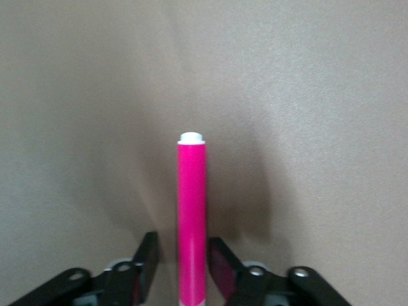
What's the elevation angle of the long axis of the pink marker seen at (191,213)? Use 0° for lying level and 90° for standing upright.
0°

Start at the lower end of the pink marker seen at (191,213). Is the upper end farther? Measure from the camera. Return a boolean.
false

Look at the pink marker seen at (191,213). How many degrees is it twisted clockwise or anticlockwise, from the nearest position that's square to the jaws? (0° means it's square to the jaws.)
clockwise by 1°

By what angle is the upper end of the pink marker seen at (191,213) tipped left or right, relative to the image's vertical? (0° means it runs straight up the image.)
0°

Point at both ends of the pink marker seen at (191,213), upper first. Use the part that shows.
(191,132) and (192,305)

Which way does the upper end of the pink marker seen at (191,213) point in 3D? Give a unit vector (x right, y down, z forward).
x=0.00, y=-1.00, z=-0.07

